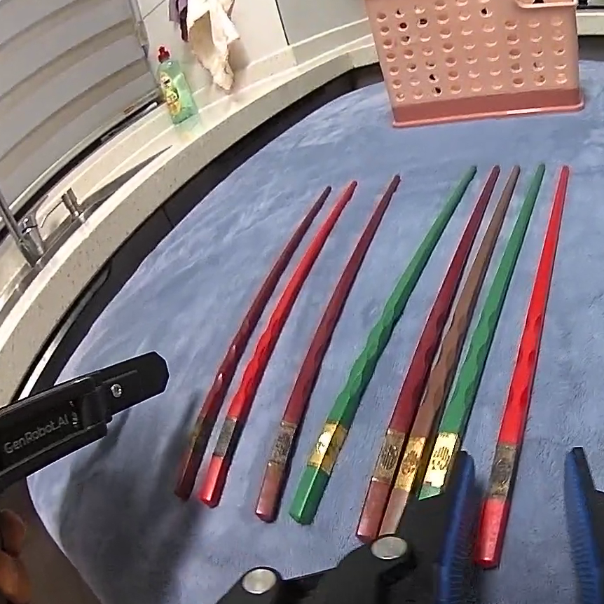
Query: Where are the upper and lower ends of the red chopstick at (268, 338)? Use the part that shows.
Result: (354, 181) and (207, 505)
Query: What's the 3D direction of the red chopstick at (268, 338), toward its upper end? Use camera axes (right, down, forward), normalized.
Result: [0.33, -0.69, 0.64]
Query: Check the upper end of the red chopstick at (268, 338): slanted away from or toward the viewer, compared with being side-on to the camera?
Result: Away
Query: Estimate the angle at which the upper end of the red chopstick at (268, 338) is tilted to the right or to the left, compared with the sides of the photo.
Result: Right by 24 degrees
